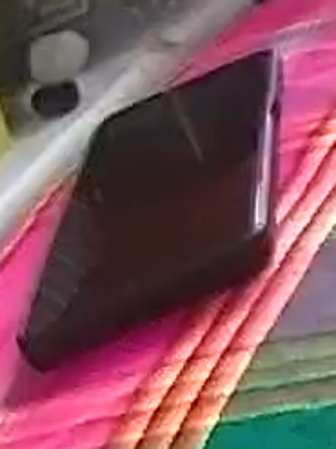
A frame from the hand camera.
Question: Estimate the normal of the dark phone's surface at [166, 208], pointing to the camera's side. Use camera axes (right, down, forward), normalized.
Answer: [-0.40, -0.84, -0.37]

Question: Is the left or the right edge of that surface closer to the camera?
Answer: right

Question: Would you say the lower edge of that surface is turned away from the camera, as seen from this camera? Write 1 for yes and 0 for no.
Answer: 0

